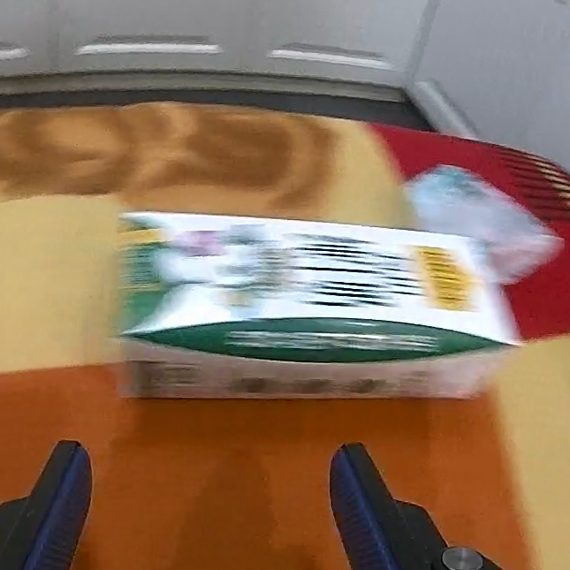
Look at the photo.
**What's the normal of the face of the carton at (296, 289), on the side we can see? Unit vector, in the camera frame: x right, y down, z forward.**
(0.20, -0.62, -0.76)

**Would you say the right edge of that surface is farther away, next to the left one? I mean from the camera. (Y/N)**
Y

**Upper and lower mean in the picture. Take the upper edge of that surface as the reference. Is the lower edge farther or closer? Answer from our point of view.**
Closer.

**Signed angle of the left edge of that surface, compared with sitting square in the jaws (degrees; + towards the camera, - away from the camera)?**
4

